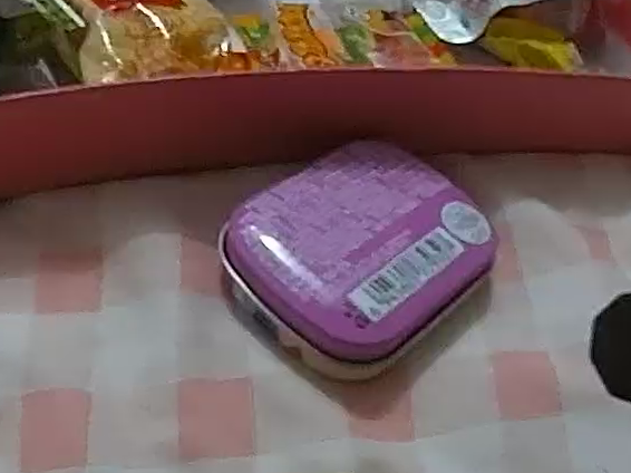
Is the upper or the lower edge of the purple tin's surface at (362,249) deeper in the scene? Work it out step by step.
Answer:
Normal (right, down, forward): [0.15, -0.64, -0.75]
Result: Upper
